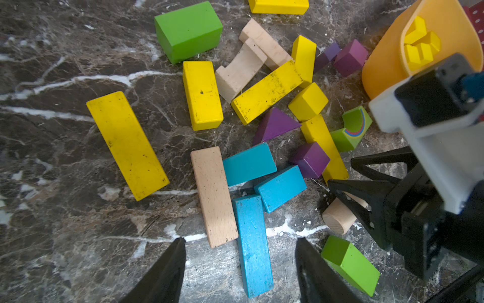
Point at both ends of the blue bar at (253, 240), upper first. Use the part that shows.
(247, 195) and (260, 297)
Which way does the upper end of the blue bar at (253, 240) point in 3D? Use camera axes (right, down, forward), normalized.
[-0.13, -0.99, 0.07]
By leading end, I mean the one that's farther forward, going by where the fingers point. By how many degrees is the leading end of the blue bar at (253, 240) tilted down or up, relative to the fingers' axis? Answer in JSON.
{"direction": "up", "degrees": 59}
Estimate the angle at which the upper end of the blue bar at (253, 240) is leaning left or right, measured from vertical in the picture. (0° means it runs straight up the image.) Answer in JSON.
{"direction": "left", "degrees": 7}
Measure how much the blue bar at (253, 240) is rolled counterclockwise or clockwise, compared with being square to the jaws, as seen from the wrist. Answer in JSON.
{"direction": "counterclockwise", "degrees": 9}
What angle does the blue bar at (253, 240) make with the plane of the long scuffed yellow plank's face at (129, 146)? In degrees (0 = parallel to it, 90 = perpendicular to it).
2°
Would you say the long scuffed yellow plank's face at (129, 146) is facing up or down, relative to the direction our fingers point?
up
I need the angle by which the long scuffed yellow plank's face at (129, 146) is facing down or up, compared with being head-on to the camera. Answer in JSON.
{"direction": "up", "degrees": 9}
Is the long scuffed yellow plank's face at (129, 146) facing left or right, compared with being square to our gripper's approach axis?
right
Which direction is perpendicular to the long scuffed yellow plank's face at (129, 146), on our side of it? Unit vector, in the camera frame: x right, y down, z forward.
[0.34, -0.14, -0.93]
